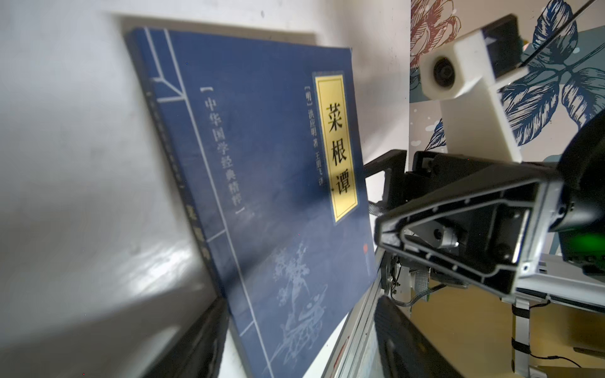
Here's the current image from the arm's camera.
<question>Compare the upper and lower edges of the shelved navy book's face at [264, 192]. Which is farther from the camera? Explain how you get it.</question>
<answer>Normal (right, down, forward): [0.73, 0.10, -0.67]
Result: lower</answer>
